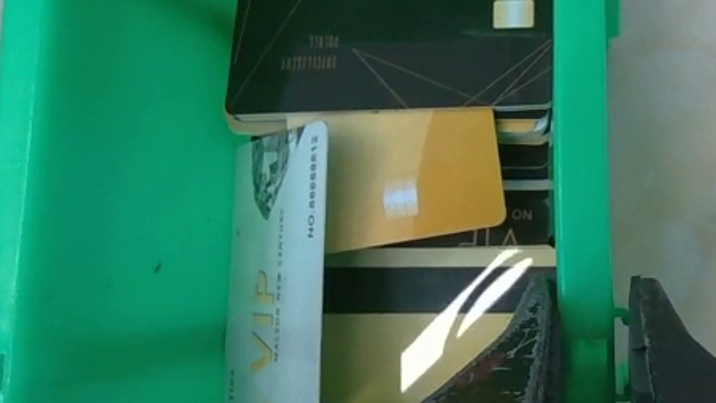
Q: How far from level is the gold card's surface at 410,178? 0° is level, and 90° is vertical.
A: 3 degrees
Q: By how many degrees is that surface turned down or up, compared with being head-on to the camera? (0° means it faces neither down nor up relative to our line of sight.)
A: up by 7 degrees
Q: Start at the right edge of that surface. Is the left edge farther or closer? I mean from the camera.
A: farther
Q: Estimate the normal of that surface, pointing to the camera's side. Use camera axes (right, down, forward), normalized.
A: (-0.37, -0.09, -0.92)
